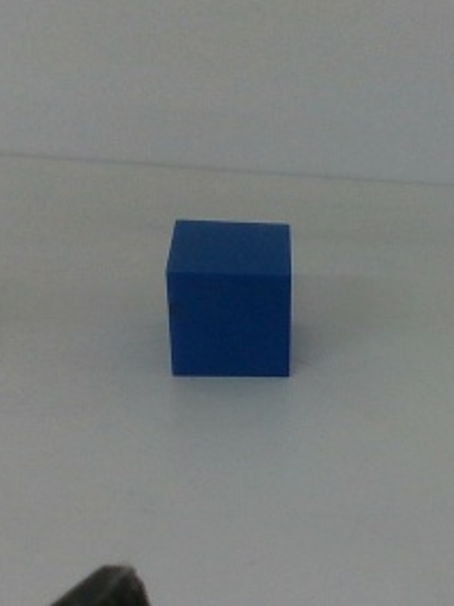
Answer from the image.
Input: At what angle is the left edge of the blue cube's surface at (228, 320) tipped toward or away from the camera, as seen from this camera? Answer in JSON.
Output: {"direction": "away", "degrees": 3}
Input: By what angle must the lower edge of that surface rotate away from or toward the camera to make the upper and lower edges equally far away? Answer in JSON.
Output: {"turn": "toward", "degrees": 31}
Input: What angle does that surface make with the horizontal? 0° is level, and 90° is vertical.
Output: 87 degrees
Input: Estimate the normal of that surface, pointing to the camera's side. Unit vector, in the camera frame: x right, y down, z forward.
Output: [-0.05, 0.50, -0.87]
